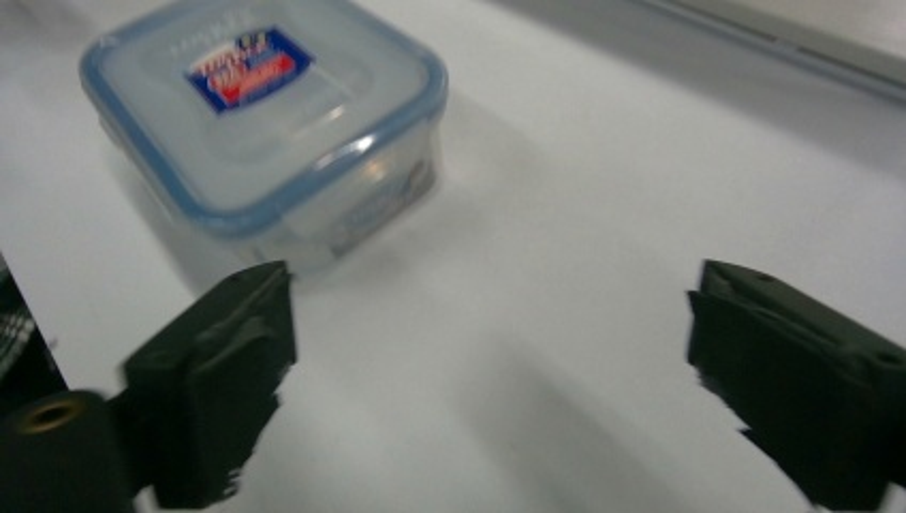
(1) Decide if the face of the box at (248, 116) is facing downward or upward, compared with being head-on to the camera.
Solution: Up.
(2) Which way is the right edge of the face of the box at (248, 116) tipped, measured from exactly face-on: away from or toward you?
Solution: Toward.
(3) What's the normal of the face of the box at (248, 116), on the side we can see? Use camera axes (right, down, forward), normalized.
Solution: (-0.08, -0.51, -0.85)
